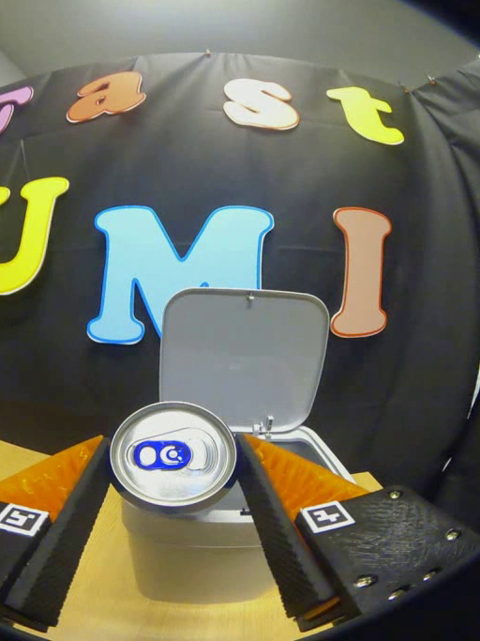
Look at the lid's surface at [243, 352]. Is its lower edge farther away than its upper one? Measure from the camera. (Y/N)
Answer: Y
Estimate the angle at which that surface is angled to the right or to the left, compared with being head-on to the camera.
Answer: Right by 6°.
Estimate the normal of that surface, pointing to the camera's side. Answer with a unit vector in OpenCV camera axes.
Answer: [0.08, 0.23, -0.97]
